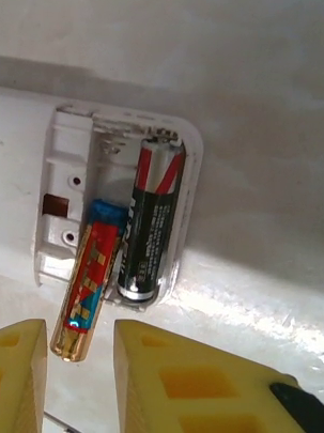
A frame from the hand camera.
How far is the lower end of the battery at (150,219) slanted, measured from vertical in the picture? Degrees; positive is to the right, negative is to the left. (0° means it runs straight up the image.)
-12

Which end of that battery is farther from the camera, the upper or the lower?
The lower end.

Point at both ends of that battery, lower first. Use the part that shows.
(132,300) and (167,138)

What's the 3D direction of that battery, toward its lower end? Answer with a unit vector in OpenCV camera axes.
[-0.21, 0.92, 0.34]

